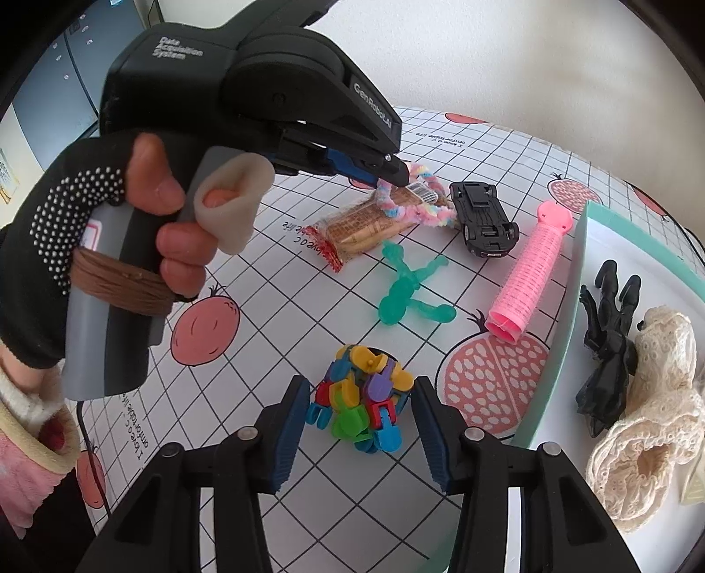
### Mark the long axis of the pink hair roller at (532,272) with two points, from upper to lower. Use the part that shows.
(559,204) and (497,337)

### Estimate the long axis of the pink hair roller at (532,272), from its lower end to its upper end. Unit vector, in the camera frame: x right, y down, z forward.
(0.66, -0.69, 0.30)

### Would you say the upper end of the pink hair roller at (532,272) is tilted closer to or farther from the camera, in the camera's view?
Farther.

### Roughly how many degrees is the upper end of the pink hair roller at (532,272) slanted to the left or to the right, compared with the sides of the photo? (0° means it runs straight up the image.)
Right by 25°.

